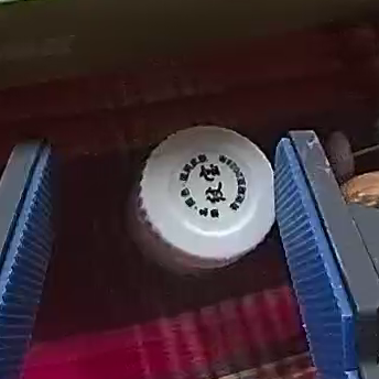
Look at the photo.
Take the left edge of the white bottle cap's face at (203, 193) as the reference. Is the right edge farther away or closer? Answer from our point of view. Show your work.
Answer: Normal (right, down, forward): x=0.19, y=-0.24, z=-0.95
Result: Farther away
